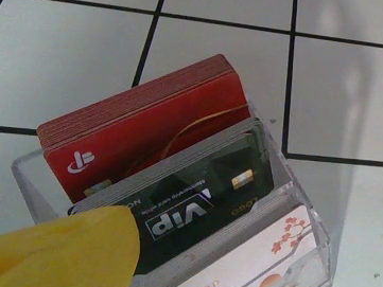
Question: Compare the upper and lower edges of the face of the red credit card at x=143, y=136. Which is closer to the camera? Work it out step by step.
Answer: Normal (right, down, forward): x=0.35, y=0.44, z=-0.83
Result: upper

